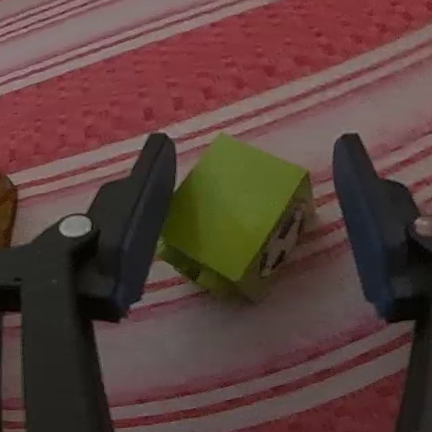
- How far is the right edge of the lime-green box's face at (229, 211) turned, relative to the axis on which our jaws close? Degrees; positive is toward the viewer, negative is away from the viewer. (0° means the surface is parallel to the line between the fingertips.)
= 9
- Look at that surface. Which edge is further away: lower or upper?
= Upper.
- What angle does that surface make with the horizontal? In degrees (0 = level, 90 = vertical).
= 1°.
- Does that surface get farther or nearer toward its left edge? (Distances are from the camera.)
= Farther.
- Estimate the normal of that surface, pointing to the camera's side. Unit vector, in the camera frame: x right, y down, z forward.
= x=-0.21, y=-0.38, z=-0.90
